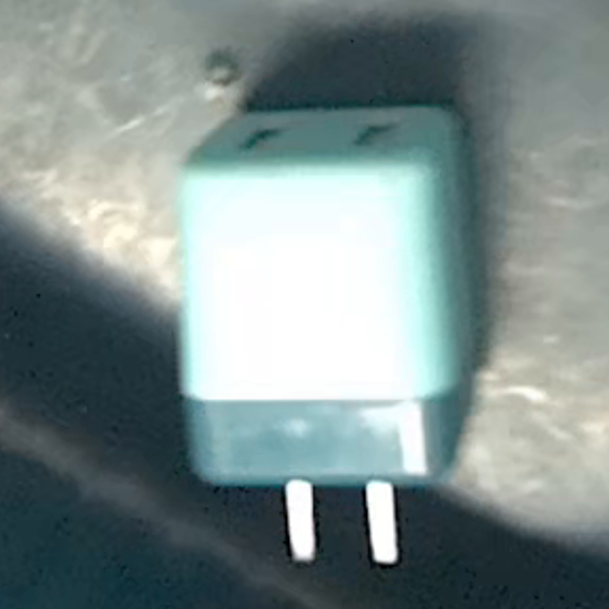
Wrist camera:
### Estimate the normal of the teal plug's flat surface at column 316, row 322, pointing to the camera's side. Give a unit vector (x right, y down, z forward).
x=-0.26, y=0.37, z=-0.89

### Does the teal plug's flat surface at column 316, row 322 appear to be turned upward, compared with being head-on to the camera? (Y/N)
N

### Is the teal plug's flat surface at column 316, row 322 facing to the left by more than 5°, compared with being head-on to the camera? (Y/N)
Y

